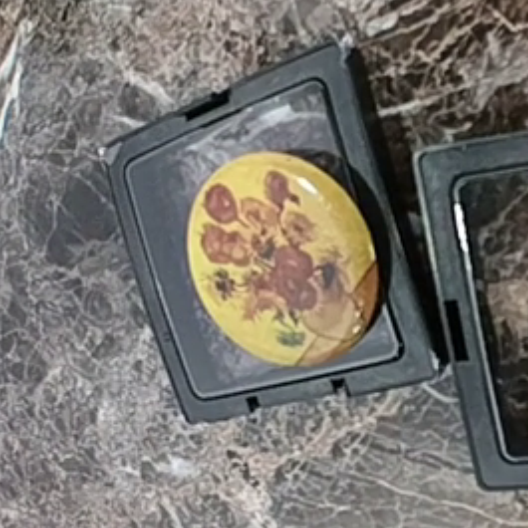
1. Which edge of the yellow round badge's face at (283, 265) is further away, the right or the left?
The left edge
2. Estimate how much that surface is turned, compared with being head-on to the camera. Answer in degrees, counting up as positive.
-20
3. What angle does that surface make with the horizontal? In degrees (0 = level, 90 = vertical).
6°
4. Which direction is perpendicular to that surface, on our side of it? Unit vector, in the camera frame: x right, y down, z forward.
(-0.50, 0.29, -0.82)
